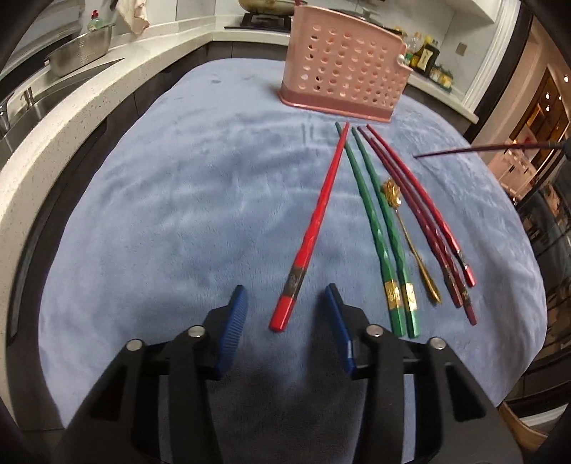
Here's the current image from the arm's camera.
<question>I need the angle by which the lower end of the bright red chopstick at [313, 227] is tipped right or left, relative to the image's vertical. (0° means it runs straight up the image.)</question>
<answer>Left by 19°.</answer>
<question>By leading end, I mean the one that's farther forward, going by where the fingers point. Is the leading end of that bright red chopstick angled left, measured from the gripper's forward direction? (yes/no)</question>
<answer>No.</answer>
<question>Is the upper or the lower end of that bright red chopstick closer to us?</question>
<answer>The lower end.</answer>
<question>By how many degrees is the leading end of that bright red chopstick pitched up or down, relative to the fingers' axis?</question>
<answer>Up by 39°.</answer>
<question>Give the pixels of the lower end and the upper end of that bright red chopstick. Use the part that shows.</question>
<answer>[275, 331] and [347, 122]</answer>
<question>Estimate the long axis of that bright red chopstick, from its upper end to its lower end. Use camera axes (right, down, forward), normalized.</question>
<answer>x=-0.33, y=0.76, z=-0.56</answer>
